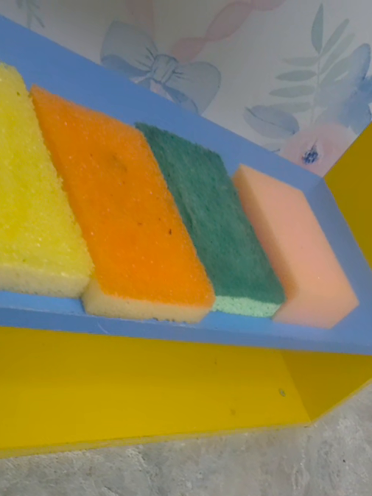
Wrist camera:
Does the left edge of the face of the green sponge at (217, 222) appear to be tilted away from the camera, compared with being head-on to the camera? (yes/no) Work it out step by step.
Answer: Normal (right, down, forward): [0.55, -0.66, -0.52]
Result: no
